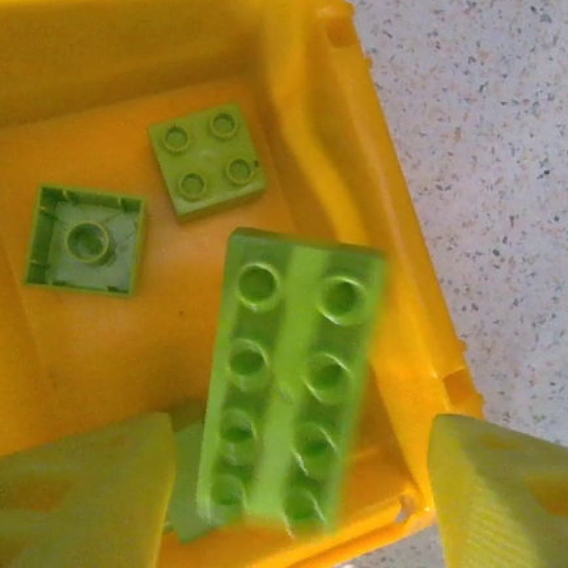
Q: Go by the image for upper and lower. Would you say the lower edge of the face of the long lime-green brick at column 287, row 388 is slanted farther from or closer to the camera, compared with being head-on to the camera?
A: farther
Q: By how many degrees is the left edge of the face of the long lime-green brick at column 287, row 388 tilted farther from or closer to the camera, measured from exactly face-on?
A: farther by 1°
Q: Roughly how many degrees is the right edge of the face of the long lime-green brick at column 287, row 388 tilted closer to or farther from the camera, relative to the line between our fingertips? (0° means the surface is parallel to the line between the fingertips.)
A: farther by 1°
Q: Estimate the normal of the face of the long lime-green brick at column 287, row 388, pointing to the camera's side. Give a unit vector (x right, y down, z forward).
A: [-0.02, 0.22, -0.97]
